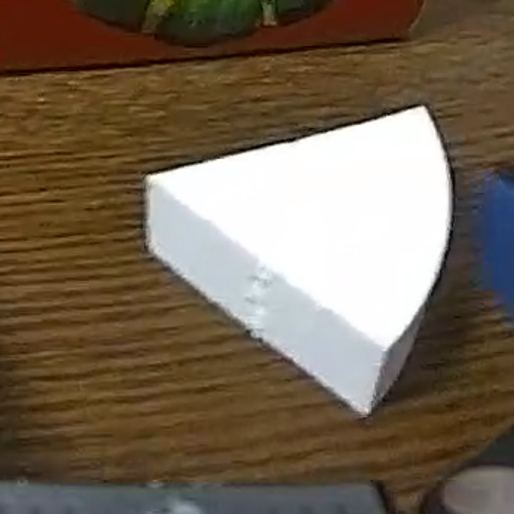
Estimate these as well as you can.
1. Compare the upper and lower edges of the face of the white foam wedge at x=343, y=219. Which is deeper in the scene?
the upper edge
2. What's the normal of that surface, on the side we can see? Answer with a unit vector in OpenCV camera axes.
[0.03, -0.53, -0.85]
